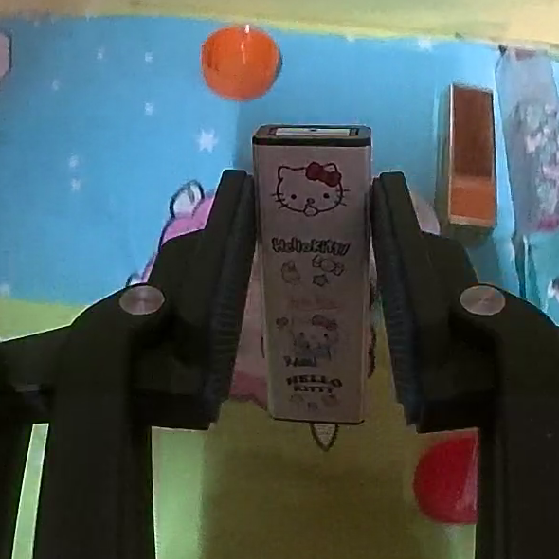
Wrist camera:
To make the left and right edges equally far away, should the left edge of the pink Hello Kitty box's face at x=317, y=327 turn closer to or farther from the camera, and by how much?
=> Turn it closer to the camera by 5 degrees.
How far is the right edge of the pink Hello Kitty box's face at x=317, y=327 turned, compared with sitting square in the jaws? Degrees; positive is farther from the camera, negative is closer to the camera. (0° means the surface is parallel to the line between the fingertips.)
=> -5
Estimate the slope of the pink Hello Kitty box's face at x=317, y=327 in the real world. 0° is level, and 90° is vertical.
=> 50 degrees.
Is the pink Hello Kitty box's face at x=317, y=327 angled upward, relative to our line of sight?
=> No.
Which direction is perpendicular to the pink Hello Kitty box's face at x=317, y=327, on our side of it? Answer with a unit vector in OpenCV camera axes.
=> (-0.13, 0.50, -0.86)
